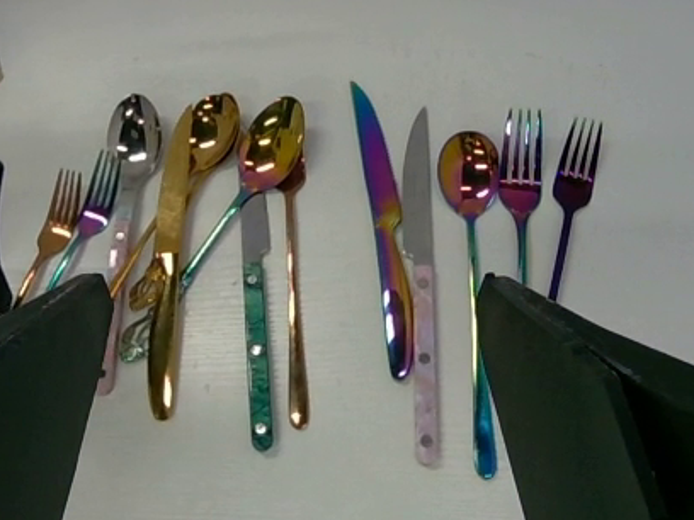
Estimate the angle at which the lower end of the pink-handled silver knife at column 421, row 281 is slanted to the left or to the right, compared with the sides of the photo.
3 deg to the right
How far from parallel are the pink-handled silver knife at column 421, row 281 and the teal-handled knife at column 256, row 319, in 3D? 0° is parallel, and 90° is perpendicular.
7 deg
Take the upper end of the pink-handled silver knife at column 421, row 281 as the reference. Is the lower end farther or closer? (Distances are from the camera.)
closer
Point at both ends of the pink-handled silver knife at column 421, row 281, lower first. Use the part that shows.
column 429, row 464 and column 413, row 108
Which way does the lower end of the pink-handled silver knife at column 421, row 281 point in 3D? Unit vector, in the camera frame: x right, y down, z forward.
[-0.01, 0.92, -0.38]
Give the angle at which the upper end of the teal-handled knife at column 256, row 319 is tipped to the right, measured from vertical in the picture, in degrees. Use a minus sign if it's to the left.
-2
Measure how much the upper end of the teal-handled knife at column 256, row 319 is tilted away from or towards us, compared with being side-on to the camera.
21 deg away from us
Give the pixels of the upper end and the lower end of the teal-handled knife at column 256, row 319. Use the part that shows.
column 251, row 194 and column 261, row 451
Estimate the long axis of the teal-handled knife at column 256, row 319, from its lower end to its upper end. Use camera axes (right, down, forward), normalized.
[-0.10, -0.91, 0.41]
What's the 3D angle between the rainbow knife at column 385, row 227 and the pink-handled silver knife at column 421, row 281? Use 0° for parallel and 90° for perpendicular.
6 deg
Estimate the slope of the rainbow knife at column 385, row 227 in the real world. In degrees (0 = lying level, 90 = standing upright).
1 deg
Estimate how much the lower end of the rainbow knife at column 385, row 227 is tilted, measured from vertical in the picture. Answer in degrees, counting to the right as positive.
8
